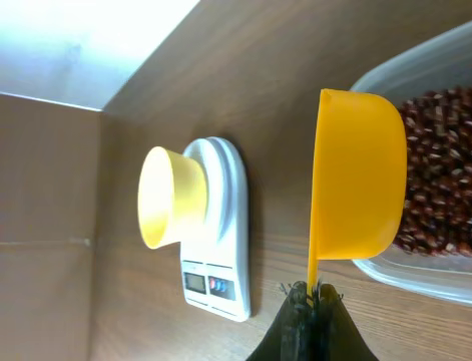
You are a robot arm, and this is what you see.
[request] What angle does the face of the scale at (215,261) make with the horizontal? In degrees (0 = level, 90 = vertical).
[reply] 8 degrees.
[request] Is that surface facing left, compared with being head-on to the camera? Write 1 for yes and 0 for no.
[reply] 1
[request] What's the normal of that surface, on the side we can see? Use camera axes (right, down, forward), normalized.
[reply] [-0.85, 0.06, -0.53]
